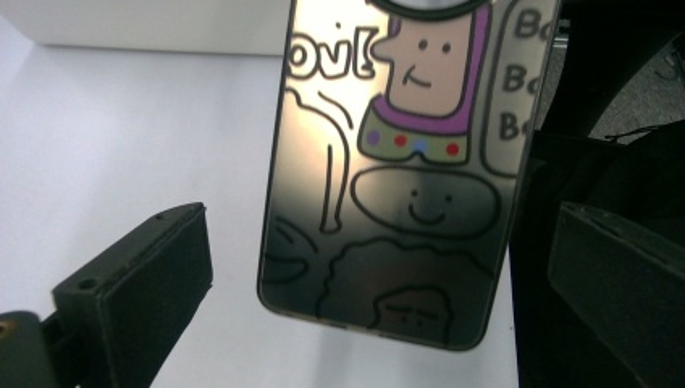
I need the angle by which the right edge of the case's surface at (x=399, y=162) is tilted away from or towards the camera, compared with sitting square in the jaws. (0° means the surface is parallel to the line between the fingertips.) 8° towards the camera.
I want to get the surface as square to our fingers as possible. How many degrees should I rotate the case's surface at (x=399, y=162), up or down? Turn it 9° down.
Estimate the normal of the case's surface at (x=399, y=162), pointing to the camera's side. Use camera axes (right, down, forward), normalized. x=-0.14, y=0.14, z=-0.98
